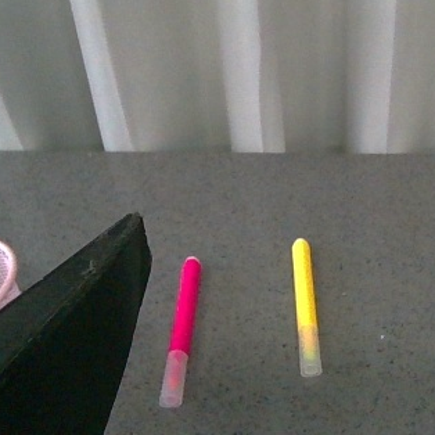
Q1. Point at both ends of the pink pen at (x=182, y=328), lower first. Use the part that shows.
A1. (x=170, y=407) and (x=194, y=257)

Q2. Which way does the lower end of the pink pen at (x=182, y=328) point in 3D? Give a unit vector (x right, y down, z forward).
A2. x=-0.08, y=0.69, z=-0.72

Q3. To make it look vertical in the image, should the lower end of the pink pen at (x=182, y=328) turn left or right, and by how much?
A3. turn it 9 degrees right

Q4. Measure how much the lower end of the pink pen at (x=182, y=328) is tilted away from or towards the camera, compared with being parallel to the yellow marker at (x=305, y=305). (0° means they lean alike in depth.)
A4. 3 degrees towards the camera

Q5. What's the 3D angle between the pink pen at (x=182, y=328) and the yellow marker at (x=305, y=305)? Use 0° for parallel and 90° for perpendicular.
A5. 4 degrees

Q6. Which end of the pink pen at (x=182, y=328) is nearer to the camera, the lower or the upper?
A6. the lower end

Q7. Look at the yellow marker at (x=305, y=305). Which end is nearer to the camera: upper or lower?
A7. the lower end

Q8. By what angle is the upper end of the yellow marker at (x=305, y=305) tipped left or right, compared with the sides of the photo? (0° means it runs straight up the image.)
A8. 5 degrees left

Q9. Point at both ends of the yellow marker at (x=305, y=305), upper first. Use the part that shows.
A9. (x=299, y=238) and (x=312, y=376)

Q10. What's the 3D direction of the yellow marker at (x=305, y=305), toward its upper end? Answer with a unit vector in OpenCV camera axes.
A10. x=0.03, y=-0.73, z=0.69

